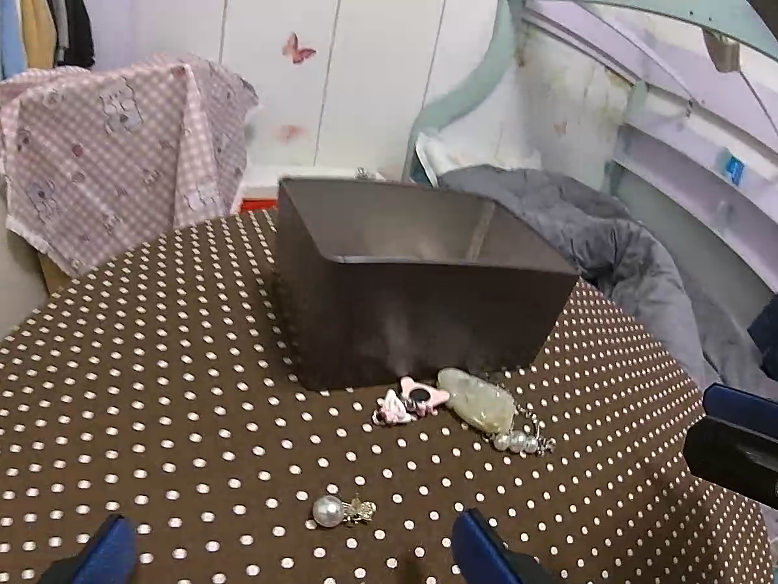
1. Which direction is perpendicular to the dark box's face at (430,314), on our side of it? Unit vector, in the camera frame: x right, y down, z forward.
x=0.38, y=0.56, z=-0.74
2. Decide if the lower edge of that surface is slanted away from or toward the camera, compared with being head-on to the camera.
Away.
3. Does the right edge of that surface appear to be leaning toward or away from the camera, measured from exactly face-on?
Away.
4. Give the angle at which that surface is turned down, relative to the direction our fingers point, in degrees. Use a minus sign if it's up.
35
